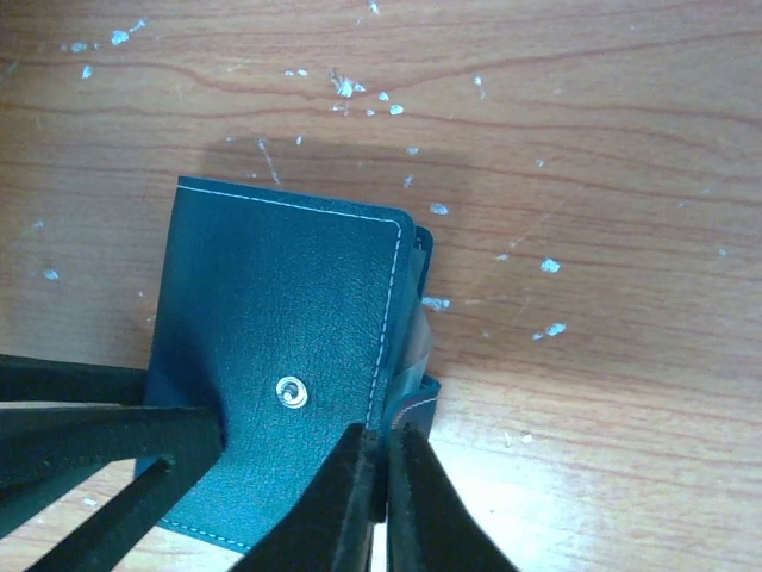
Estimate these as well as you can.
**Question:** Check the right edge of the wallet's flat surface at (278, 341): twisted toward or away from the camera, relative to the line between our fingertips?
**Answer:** Toward.

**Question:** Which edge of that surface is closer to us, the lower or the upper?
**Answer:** Upper.

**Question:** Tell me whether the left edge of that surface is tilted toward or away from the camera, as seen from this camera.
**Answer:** Away.

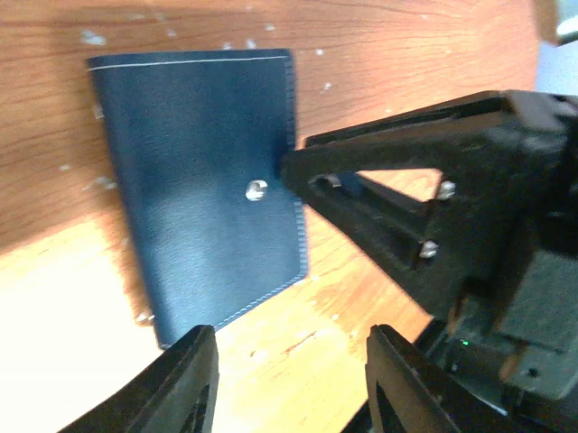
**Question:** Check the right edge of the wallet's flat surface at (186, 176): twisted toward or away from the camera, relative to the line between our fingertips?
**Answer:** Away.

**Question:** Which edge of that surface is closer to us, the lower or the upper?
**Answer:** Upper.

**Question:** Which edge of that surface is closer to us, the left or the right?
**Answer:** Left.

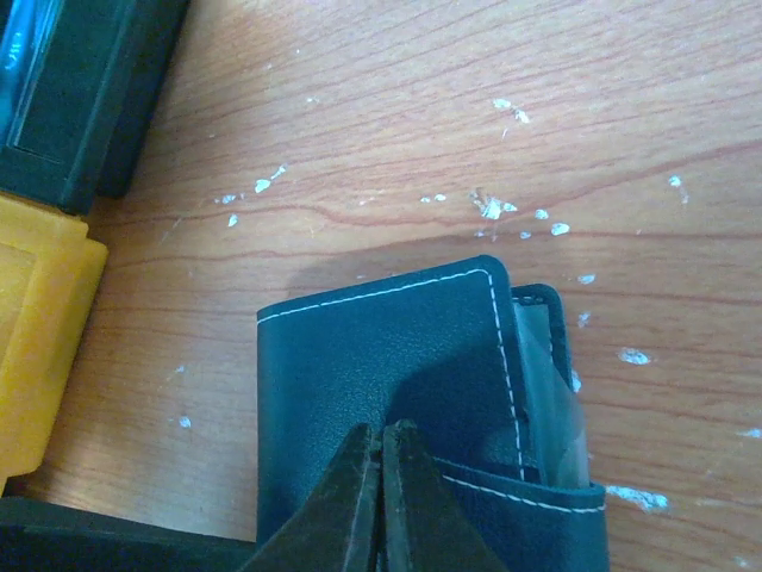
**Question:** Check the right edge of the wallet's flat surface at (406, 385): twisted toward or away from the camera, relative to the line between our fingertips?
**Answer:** Toward.

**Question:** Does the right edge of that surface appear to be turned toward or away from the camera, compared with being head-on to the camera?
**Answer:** Toward.

